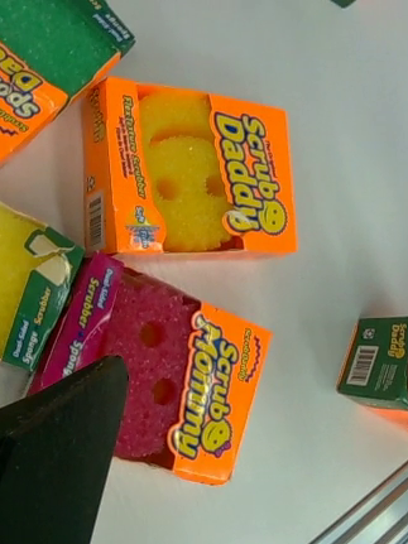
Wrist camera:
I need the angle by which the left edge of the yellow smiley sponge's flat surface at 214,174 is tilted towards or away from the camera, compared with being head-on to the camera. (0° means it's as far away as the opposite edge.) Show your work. Normal (right, down, forward): (0.42, -0.10, -0.90)
Result: 27 deg towards
